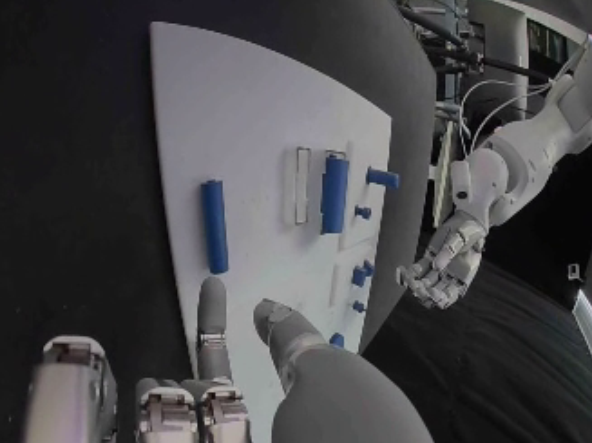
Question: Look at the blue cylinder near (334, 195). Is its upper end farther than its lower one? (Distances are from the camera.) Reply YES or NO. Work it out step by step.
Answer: Ends: upper (337, 157); lower (330, 233)
Axis, lower to upper (right, down, forward): (0.06, -0.97, -0.25)
Result: NO

